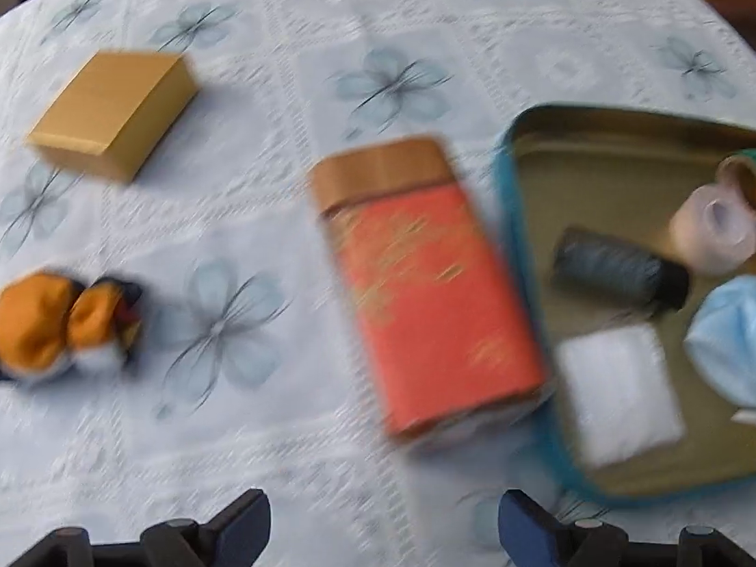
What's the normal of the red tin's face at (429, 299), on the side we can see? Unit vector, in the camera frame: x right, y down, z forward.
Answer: (-0.05, -0.42, -0.91)
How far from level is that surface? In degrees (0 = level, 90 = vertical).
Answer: 1°.
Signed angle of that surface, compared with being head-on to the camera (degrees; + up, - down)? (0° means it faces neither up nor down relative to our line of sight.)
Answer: 23
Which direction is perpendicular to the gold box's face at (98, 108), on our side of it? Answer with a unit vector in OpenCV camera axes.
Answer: (-0.04, -0.41, -0.91)
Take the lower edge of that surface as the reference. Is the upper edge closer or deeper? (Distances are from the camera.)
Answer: Deeper.
